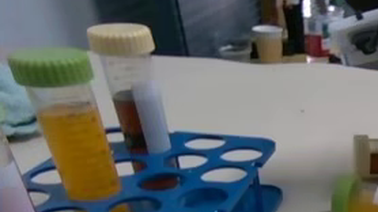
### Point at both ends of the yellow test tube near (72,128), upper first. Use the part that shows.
(46,48) and (95,200)

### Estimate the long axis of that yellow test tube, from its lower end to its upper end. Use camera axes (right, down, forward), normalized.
x=-0.11, y=-0.95, z=-0.30

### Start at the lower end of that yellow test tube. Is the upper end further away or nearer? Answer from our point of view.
nearer

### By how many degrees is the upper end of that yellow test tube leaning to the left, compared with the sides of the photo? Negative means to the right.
18

